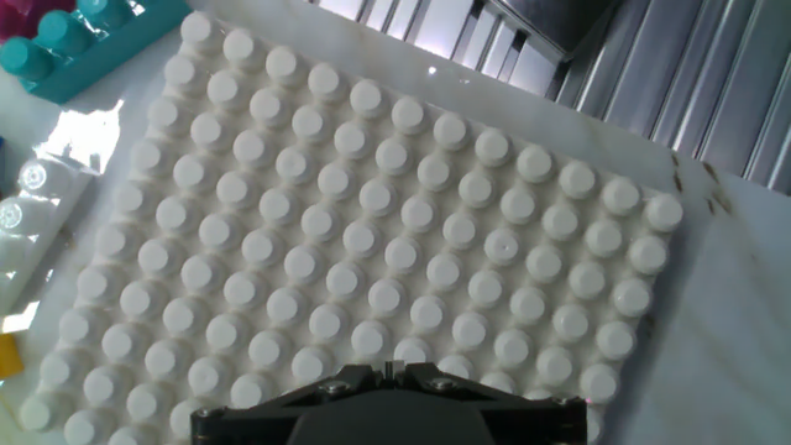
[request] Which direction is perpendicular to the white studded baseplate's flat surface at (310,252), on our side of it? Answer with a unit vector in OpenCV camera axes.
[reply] x=0.00, y=-0.04, z=-1.00
